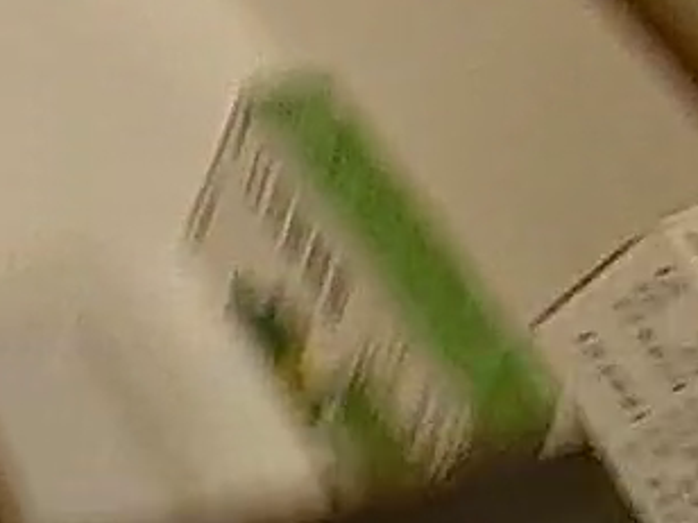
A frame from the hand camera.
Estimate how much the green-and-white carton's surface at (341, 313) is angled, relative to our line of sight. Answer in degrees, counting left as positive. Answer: 53
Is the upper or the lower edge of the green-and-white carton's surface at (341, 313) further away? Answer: The lower edge
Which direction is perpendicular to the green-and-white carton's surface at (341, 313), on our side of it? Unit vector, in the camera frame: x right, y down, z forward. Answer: (-0.79, 0.10, -0.61)
